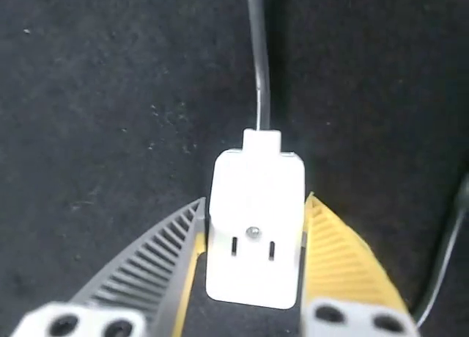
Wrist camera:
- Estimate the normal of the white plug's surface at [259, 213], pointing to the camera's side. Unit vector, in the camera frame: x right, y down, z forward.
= x=-0.04, y=0.08, z=-1.00
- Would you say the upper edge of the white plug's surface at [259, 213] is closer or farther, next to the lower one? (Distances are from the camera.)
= Closer.
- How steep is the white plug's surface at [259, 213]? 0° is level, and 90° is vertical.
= 14°.
